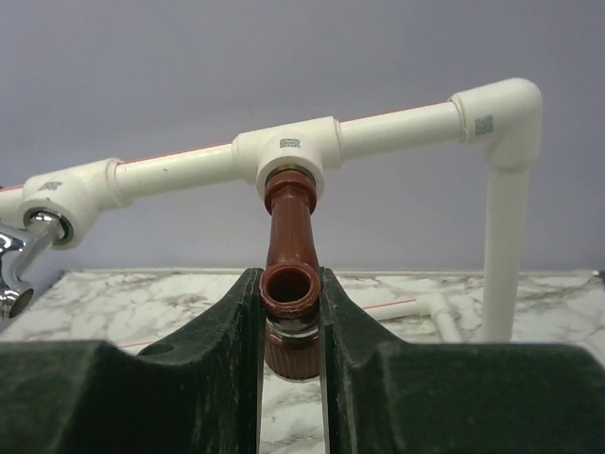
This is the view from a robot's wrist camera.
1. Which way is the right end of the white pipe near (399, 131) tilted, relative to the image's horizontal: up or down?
Up.
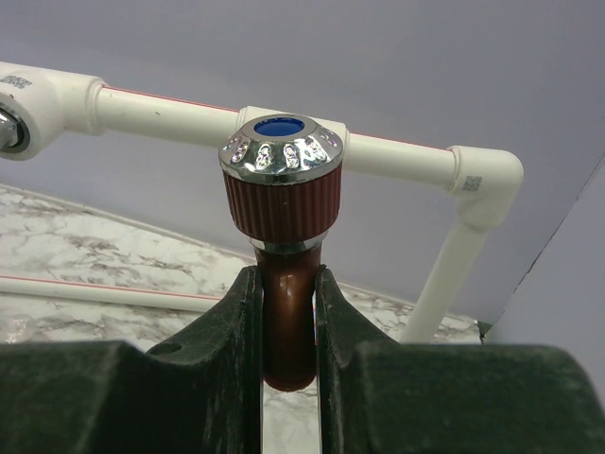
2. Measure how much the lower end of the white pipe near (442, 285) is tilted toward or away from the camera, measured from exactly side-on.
Away from the camera by 38°.
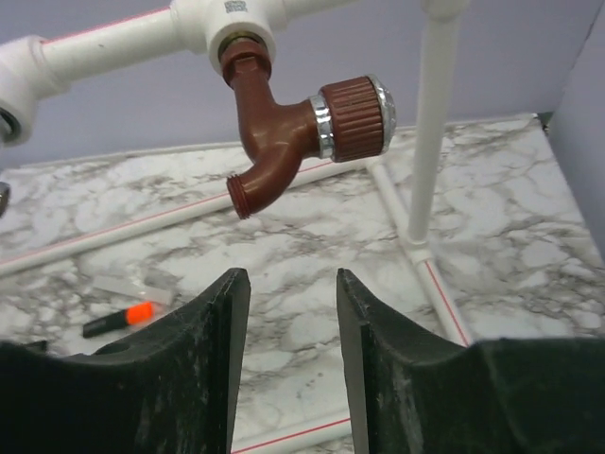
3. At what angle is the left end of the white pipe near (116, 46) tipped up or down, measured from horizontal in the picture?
Down by 16°.
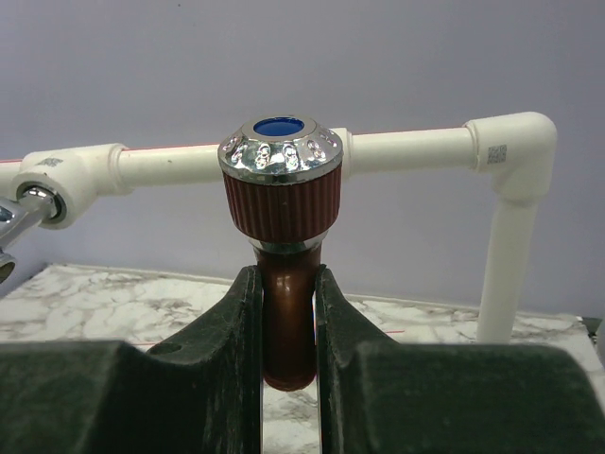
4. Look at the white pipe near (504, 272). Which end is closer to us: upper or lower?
The upper end.
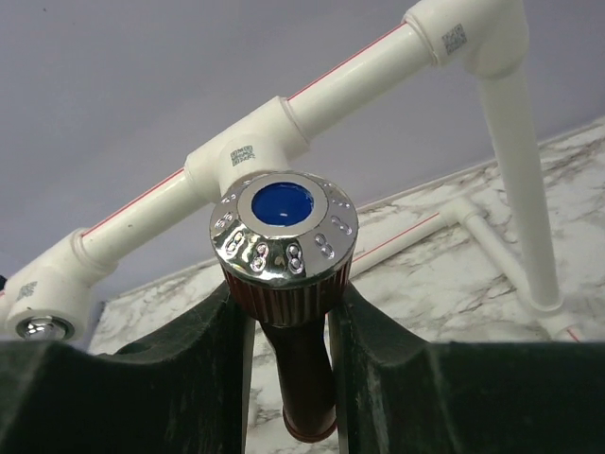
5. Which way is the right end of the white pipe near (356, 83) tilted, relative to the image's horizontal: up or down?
Up.
